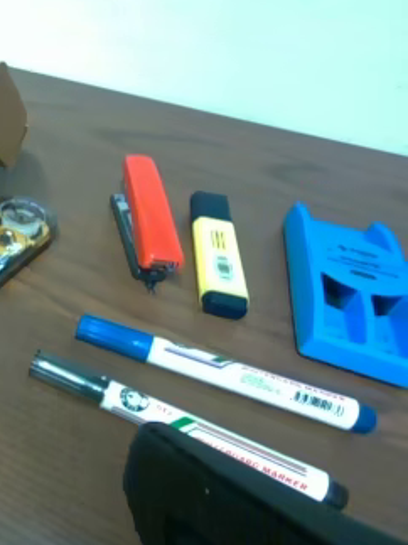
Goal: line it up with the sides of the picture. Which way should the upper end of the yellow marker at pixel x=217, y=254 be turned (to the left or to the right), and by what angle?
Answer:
turn it right by 10 deg
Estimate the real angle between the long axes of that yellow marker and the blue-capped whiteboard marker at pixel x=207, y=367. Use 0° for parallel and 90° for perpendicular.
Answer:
83 deg
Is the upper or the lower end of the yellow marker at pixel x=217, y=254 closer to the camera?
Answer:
lower
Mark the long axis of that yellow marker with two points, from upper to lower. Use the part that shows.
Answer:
x=206, y=190 and x=228, y=318
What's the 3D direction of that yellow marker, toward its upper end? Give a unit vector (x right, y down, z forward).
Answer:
(-0.08, -0.67, 0.74)
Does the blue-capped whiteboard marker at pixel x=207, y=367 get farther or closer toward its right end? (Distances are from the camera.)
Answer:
farther
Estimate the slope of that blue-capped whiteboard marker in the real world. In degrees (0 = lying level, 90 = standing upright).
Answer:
1 deg
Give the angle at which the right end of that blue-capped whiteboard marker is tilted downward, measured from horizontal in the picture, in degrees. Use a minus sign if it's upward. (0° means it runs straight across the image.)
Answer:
18
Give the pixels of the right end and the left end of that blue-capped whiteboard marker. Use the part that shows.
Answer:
x=376, y=422 and x=78, y=325
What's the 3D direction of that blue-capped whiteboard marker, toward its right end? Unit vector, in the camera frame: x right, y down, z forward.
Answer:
(0.93, 0.30, 0.20)
